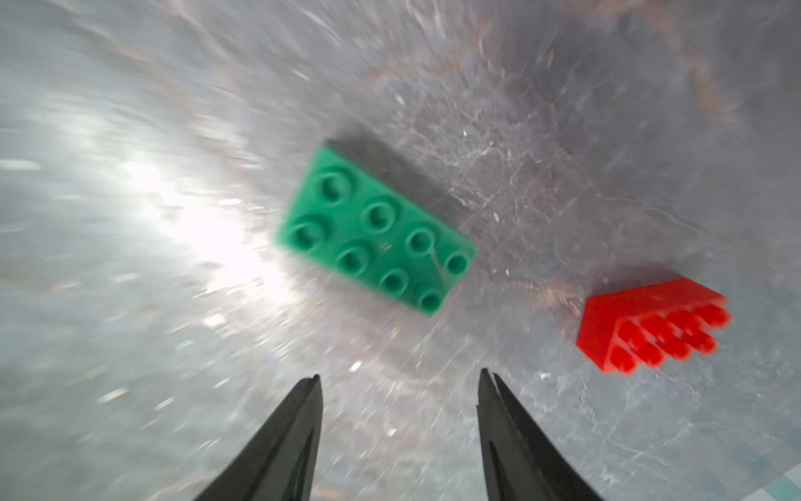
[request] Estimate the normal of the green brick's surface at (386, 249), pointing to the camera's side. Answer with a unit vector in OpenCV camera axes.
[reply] (0.27, 0.31, -0.91)
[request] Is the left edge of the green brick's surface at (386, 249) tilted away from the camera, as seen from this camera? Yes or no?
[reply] No
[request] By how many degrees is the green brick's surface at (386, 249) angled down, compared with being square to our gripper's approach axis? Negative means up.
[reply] -9
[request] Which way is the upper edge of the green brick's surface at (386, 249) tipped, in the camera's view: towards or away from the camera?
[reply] Towards
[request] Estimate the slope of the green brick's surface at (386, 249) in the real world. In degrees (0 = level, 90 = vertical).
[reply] 7 degrees
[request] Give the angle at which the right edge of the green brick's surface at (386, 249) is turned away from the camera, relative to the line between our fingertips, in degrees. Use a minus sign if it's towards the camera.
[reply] 15
